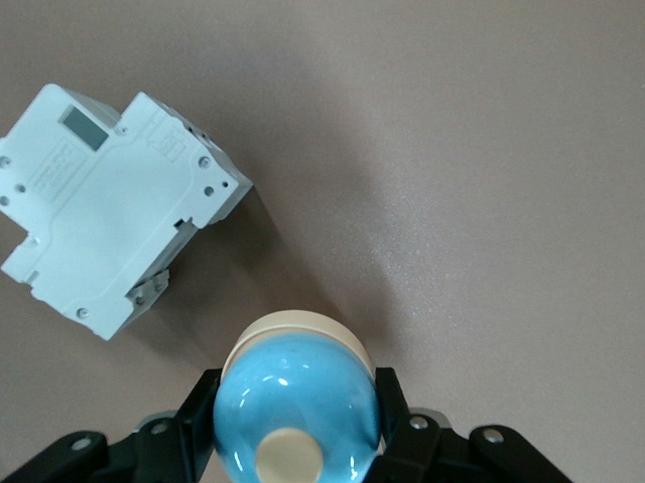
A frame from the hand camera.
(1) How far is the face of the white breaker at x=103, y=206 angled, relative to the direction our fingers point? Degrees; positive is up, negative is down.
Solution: -1
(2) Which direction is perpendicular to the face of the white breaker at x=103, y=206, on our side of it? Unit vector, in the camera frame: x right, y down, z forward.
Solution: x=0.03, y=0.14, z=-0.99
